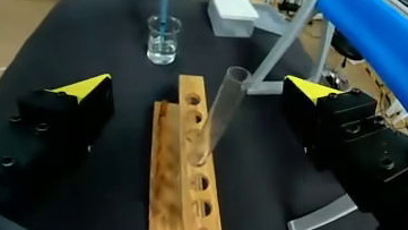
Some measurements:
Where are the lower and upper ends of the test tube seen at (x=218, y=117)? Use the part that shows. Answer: (x=191, y=163) and (x=243, y=68)
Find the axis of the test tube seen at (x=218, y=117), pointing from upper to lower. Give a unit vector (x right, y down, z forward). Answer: x=-0.27, y=0.60, z=0.75
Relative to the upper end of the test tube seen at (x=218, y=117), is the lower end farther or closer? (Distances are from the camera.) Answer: farther
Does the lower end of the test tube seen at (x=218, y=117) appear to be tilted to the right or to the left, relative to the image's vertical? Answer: left
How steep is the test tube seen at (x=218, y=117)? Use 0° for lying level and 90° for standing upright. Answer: 85°
